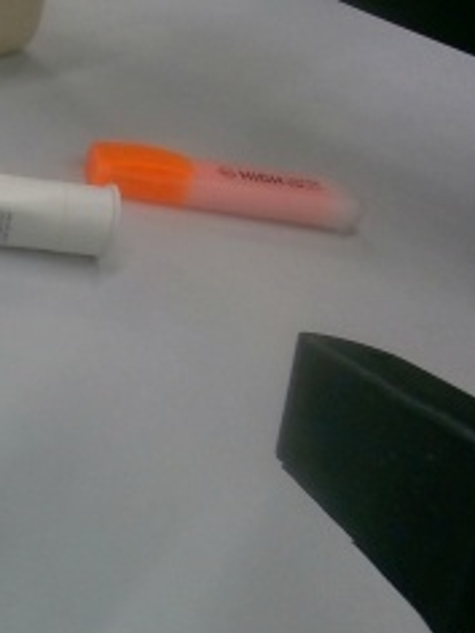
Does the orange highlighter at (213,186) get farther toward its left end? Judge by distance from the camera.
no
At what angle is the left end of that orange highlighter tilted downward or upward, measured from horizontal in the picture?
11° upward
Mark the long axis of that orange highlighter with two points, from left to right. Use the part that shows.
(86,161) and (360,214)
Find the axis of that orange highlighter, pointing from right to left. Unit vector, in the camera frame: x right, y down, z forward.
[-0.86, -0.17, -0.48]
